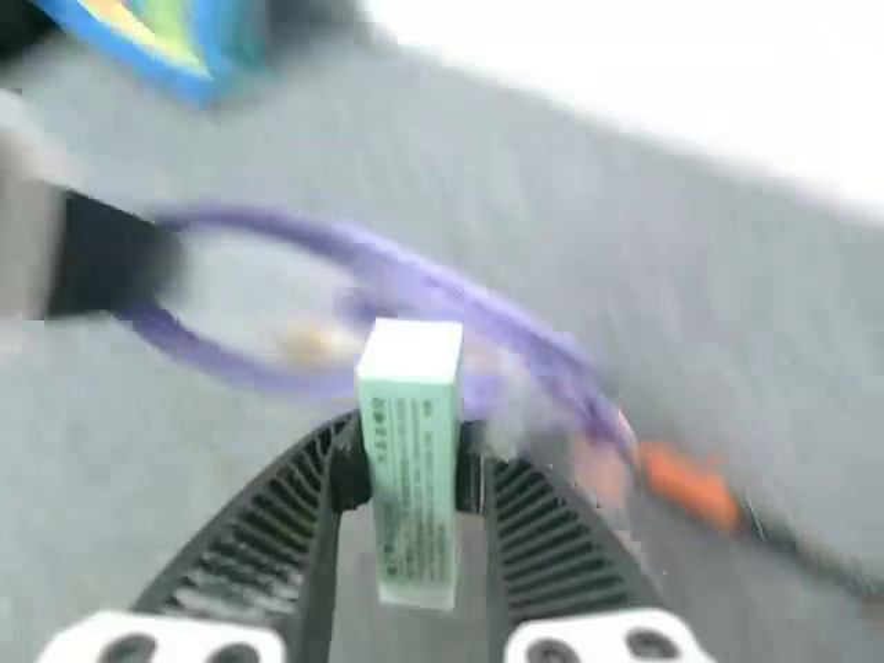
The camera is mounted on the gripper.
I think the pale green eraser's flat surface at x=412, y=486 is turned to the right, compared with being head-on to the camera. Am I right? No.
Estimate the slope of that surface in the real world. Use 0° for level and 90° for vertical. 63°.
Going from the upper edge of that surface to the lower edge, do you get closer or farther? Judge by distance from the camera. Farther.
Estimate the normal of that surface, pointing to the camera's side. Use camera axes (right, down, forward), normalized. (-0.10, 0.47, -0.88)
